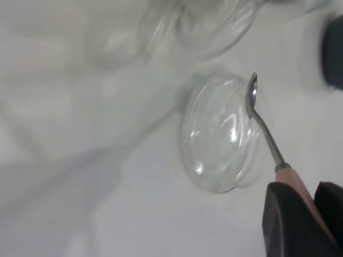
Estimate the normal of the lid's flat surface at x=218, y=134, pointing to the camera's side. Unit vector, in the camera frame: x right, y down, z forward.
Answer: [0.70, 0.07, -0.71]
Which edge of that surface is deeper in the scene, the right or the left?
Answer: Right
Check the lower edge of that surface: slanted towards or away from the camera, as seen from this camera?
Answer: Away
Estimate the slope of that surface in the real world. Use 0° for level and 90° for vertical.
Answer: 0°
